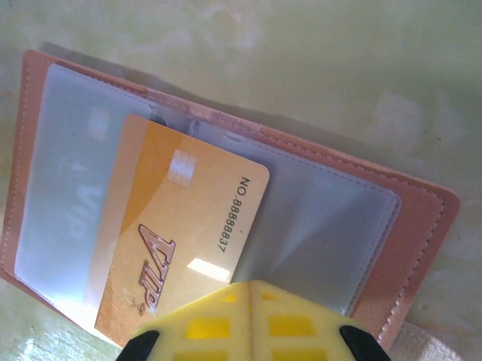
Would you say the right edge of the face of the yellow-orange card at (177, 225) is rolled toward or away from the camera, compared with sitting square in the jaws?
toward
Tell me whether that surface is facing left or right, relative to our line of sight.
left
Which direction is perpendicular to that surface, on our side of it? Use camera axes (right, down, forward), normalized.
[-0.28, 0.06, -0.96]
